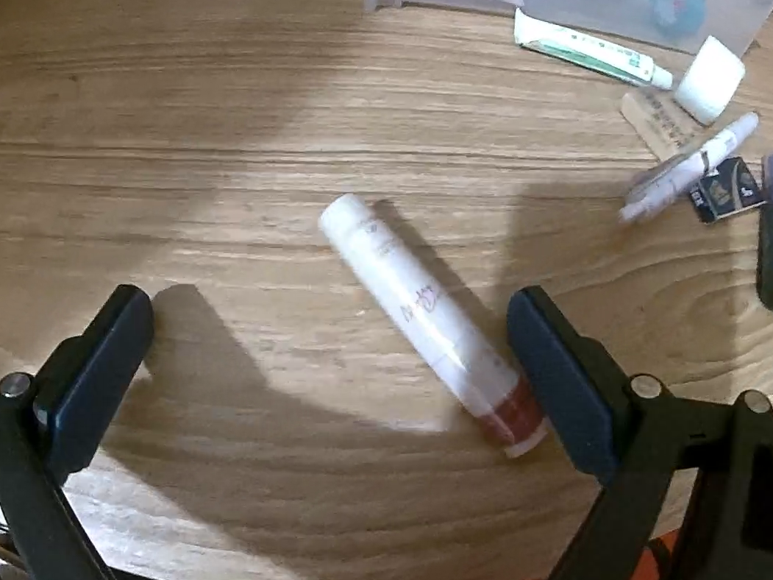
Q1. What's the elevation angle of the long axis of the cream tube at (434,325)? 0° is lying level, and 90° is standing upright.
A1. 6 deg

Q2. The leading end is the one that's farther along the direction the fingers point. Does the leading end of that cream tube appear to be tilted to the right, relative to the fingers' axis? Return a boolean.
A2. false

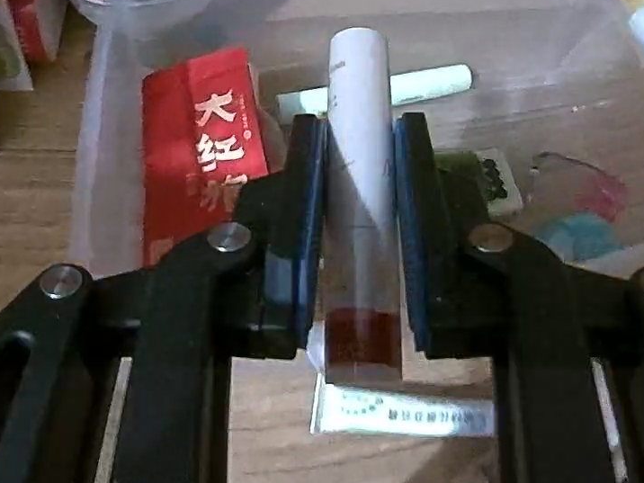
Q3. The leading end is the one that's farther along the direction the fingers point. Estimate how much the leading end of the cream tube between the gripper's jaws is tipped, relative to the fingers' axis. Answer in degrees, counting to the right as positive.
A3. 0

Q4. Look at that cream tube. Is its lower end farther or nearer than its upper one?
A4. nearer

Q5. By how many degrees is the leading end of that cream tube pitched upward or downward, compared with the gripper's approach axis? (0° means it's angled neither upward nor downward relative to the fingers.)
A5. 29 deg up

